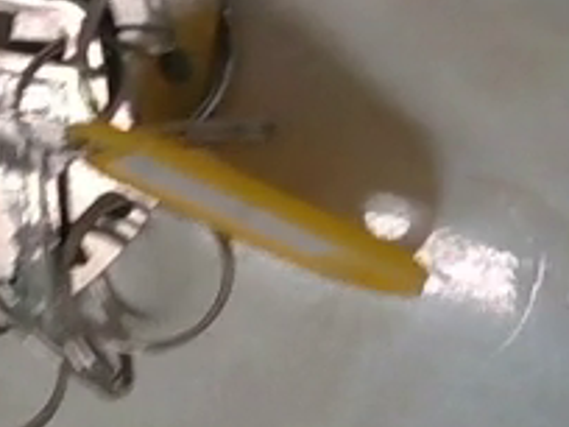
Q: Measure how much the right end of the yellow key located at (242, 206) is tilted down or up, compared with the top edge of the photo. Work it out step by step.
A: Ends: right (420, 290); left (72, 126)
Result: down by 25 degrees
